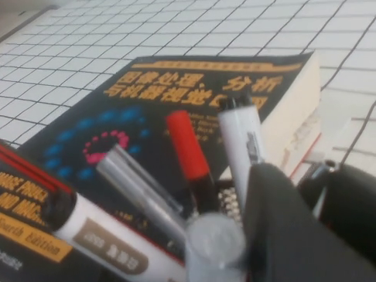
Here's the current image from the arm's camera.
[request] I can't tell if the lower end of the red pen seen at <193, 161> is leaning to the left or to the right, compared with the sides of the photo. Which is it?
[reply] To the right.
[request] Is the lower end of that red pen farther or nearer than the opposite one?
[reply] Farther.
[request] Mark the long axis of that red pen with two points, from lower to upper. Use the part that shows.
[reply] <213, 212> and <174, 112>
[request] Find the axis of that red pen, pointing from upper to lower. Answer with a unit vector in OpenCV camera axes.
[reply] x=0.34, y=0.91, z=0.23
